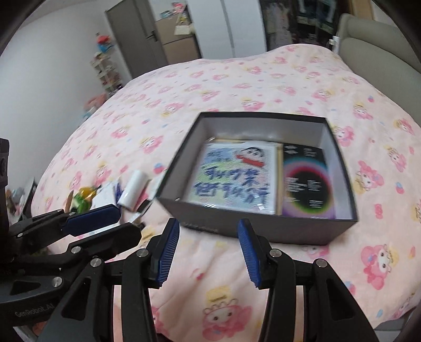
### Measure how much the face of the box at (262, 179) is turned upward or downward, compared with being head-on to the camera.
35 degrees up

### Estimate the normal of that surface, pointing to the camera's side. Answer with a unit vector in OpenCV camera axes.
[-0.21, -0.62, -0.76]

